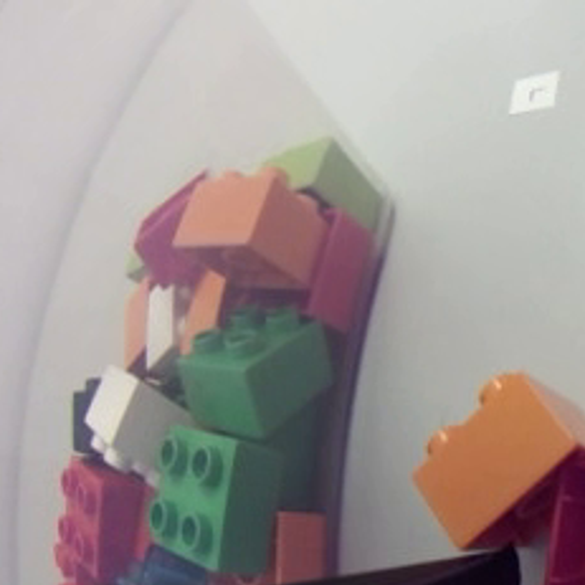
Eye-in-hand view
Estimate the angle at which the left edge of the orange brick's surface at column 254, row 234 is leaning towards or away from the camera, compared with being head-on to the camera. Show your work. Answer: Normal (right, down, forward): [0.74, -0.05, -0.68]
Result: Towards by 44 deg
